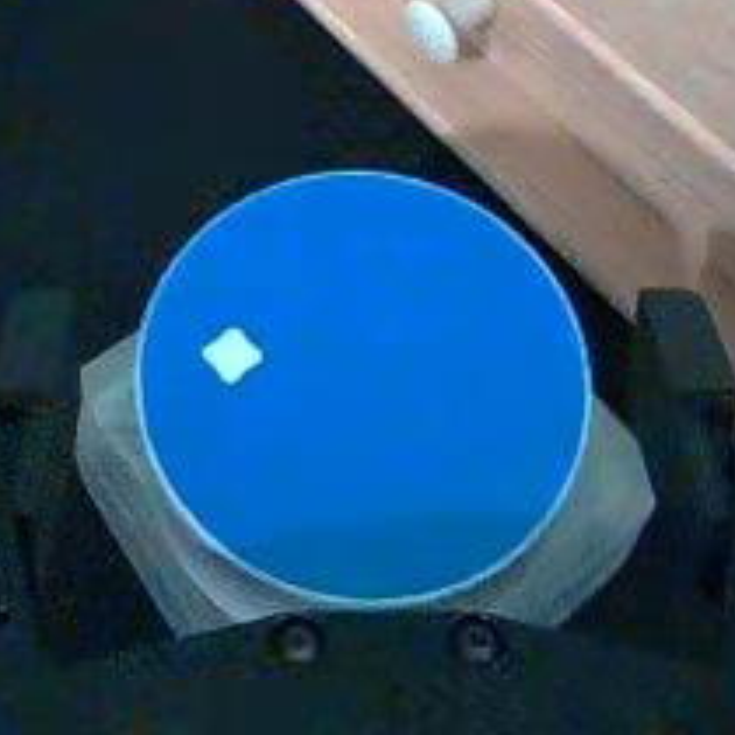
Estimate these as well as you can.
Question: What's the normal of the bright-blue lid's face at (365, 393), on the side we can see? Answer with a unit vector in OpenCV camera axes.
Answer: x=0.02, y=-0.38, z=-0.93

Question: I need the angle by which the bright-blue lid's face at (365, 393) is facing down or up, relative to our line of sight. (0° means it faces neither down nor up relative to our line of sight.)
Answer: 21° up.

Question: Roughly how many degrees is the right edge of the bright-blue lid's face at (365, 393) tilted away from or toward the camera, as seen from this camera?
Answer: 1° away.

